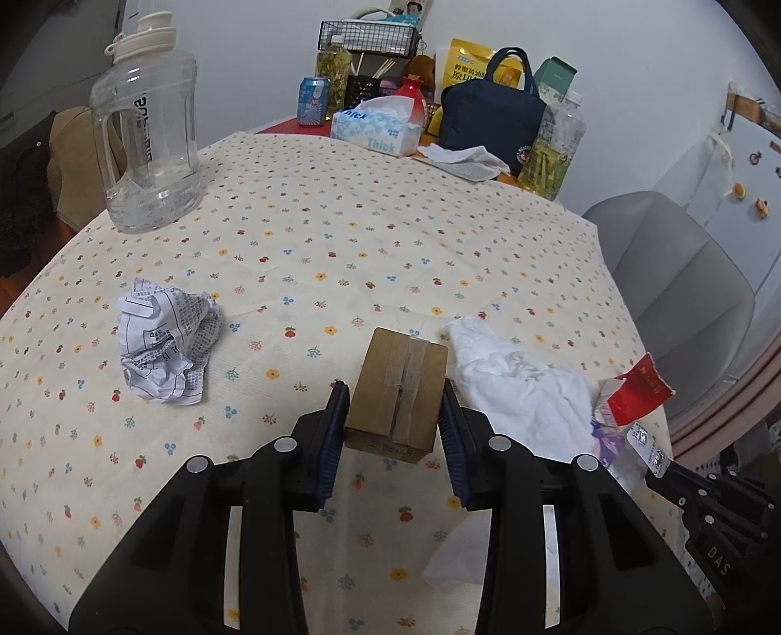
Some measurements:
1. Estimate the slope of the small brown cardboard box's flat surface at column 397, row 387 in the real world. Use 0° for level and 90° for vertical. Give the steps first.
Normal (right, down, forward): x=0.13, y=-0.59, z=-0.79
Up: x=0.19, y=-0.66, z=-0.73
Result: 7 deg
